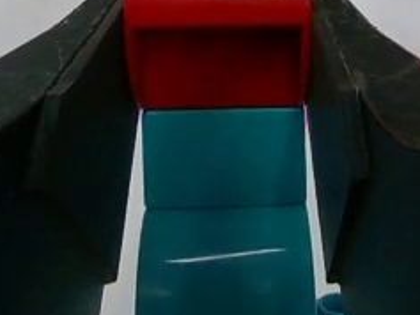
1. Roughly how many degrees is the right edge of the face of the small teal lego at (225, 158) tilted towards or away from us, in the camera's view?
Towards us by 3 degrees
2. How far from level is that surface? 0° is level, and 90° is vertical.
32 degrees
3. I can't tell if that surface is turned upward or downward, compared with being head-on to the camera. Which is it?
Downward
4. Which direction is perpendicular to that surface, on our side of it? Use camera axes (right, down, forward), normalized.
[-0.08, 0.28, -0.96]
